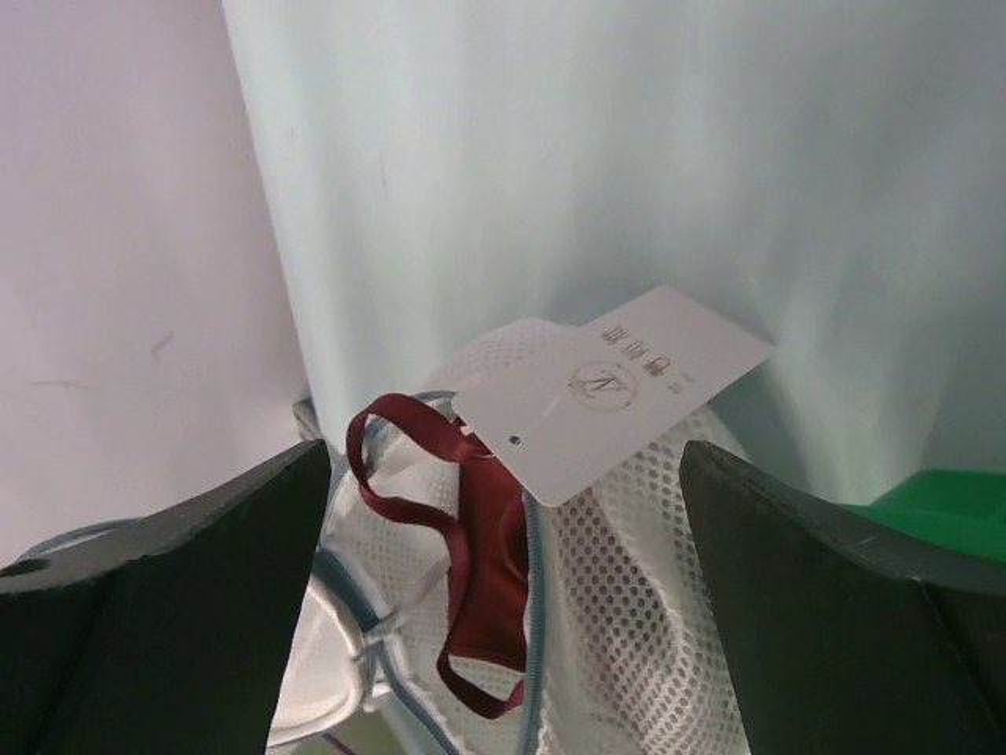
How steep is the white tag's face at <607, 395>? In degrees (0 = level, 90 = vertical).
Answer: 84°.
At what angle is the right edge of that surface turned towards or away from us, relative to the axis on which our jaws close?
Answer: 2° away from us.
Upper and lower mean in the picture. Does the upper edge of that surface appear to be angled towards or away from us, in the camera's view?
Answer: Away from us.
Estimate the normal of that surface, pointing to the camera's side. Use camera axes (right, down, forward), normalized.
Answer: (0.02, -0.72, -0.69)
